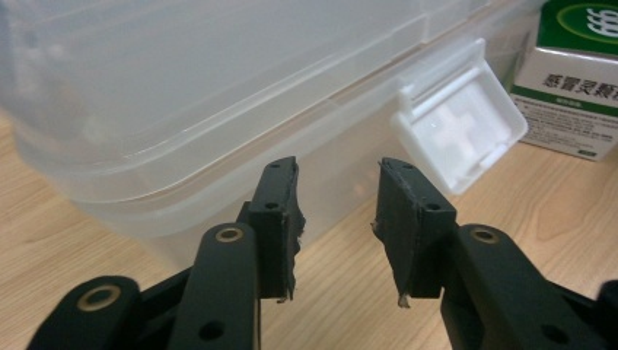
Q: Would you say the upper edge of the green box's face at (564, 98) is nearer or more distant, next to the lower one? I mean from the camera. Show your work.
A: Normal (right, down, forward): (-0.45, 0.71, -0.54)
Result: nearer
